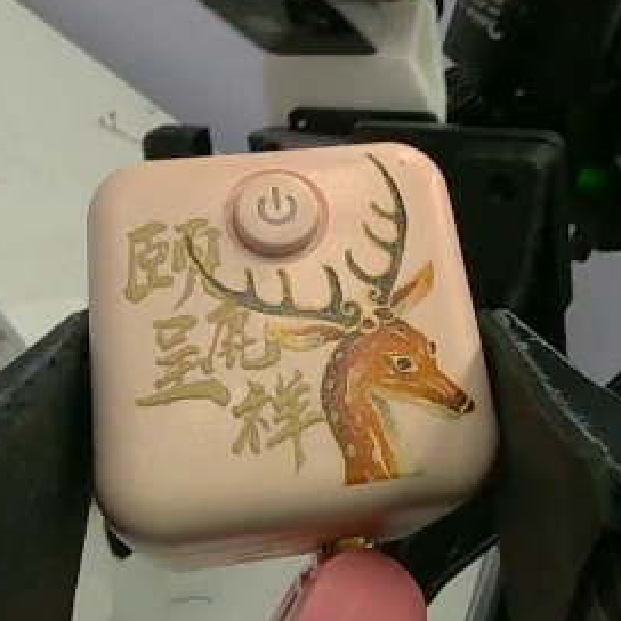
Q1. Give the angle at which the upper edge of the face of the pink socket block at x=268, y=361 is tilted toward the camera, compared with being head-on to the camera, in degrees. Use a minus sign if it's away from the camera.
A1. -14

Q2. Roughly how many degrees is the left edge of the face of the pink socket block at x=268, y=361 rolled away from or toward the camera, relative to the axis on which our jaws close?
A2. Toward by 5 degrees.

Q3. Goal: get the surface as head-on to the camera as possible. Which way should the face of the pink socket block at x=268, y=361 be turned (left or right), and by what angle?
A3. Turn it left by 1 degree.

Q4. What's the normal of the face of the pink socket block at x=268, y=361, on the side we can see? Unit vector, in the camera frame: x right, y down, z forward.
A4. x=0.06, y=-0.30, z=-0.95

